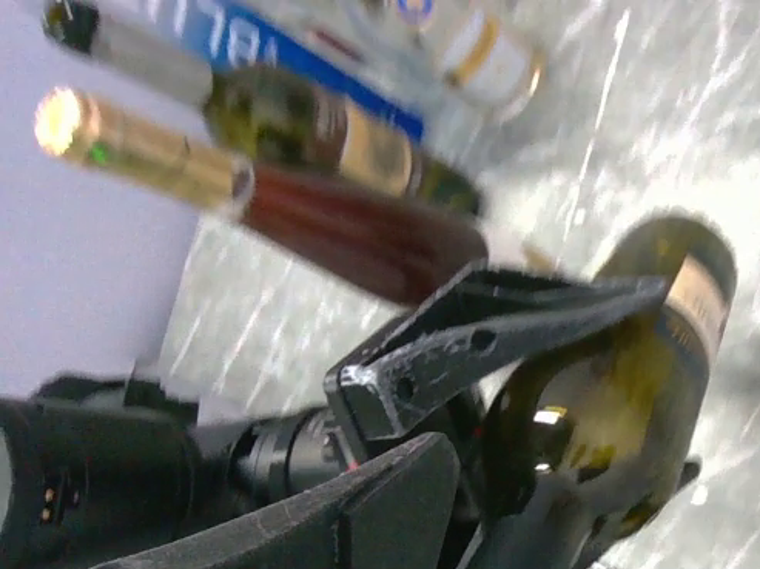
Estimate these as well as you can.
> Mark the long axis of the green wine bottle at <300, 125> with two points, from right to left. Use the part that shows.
<483, 202> and <44, 18>
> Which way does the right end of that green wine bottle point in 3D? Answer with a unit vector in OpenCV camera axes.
x=0.82, y=0.20, z=0.54
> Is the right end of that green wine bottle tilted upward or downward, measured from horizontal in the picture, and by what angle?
Down by 23°
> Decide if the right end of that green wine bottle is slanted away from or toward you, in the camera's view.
Away
